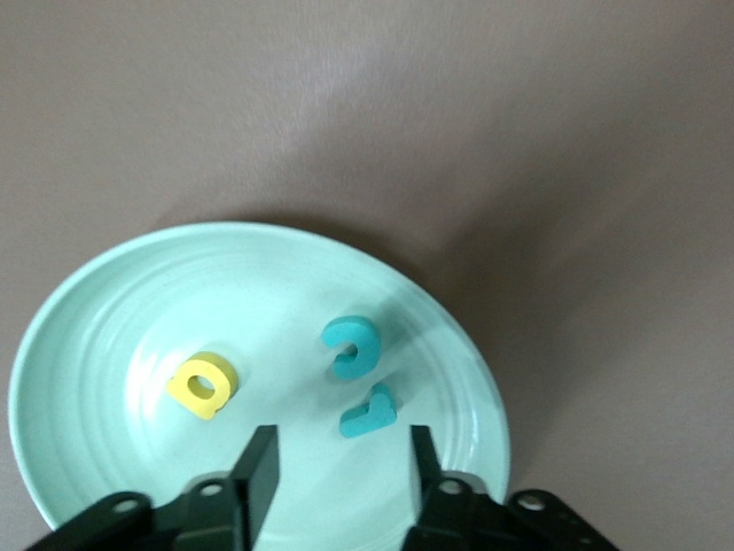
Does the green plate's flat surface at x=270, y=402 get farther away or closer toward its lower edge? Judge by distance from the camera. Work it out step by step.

Normal (right, down, forward): (-0.05, 0.29, -0.96)
Result: Farther away.

